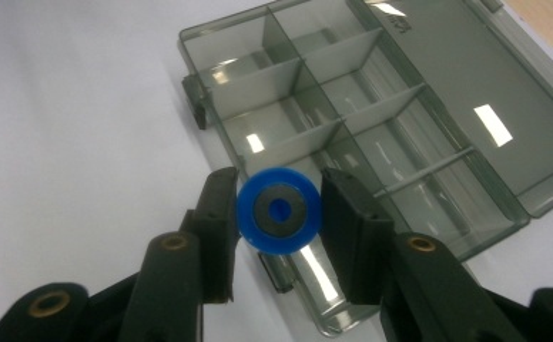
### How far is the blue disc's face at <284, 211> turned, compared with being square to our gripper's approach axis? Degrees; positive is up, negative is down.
22

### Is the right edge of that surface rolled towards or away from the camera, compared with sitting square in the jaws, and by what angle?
Towards the camera by 7 degrees.

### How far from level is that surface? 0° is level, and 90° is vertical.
19 degrees.

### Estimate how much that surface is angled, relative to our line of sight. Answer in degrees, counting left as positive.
0

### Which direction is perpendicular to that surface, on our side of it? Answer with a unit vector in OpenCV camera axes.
x=-0.02, y=-0.06, z=-1.00

